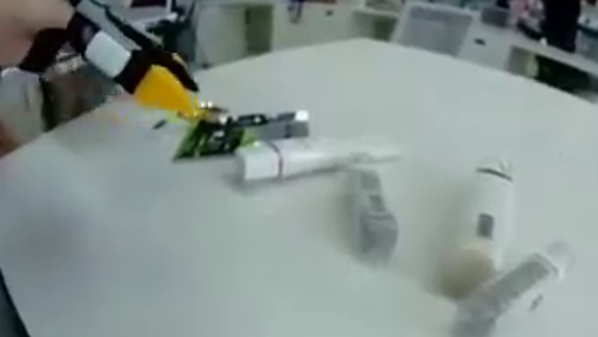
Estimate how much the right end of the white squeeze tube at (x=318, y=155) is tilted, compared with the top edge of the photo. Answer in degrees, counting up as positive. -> 5
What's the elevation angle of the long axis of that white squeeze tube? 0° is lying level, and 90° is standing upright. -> 7 degrees
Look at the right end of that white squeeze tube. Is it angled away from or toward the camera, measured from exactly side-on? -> Away from the camera
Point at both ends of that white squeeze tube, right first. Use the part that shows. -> (x=399, y=149) and (x=237, y=164)
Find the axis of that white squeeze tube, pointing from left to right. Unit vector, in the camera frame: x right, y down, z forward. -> (0.88, -0.10, 0.46)
